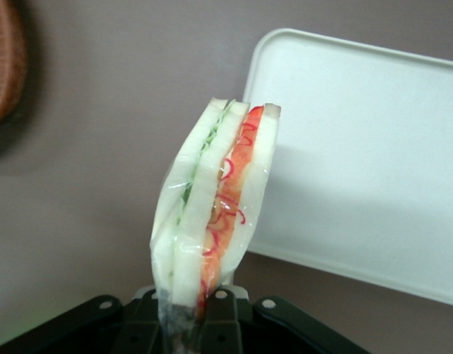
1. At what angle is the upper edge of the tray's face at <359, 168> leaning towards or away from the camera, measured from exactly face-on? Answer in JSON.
{"direction": "towards", "degrees": 11}
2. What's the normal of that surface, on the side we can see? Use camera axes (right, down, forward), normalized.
(-0.11, 0.20, -0.97)
